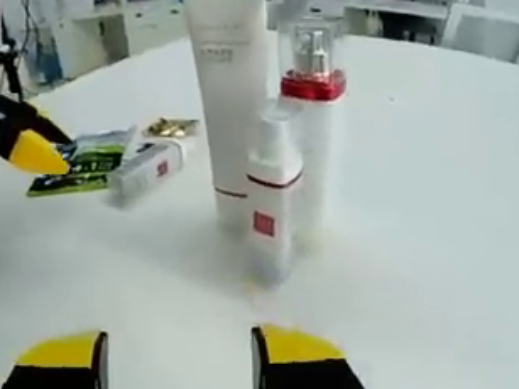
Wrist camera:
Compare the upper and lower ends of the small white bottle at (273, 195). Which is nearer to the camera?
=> Upper
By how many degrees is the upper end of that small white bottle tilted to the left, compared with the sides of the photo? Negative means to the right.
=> -2
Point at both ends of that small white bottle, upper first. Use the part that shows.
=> (274, 105) and (267, 285)
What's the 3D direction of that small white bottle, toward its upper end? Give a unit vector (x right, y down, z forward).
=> [0.02, -0.87, -0.50]
